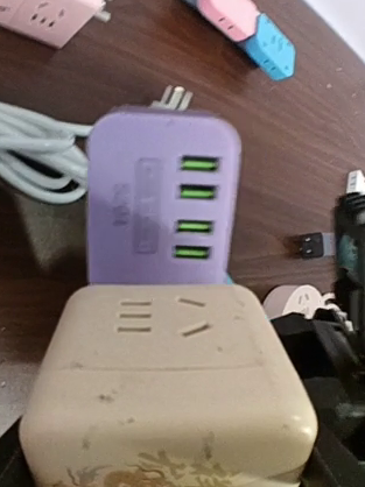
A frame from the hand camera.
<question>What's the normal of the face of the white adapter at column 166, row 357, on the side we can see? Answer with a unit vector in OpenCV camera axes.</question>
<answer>[0.03, -0.96, -0.29]</answer>
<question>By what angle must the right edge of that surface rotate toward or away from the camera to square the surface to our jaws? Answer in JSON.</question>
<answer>{"turn": "toward", "degrees": 1}</answer>
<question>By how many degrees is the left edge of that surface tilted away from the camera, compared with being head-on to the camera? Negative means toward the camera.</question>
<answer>-2</answer>
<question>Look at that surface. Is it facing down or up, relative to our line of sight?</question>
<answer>Up</answer>
